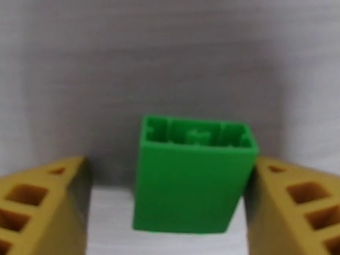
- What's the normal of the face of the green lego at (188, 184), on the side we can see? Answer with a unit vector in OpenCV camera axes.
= [0.01, 0.50, -0.86]
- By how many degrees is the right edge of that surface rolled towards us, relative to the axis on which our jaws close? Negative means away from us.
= 2
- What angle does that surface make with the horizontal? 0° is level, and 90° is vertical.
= 3°
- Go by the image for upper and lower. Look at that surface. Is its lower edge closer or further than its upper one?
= Further
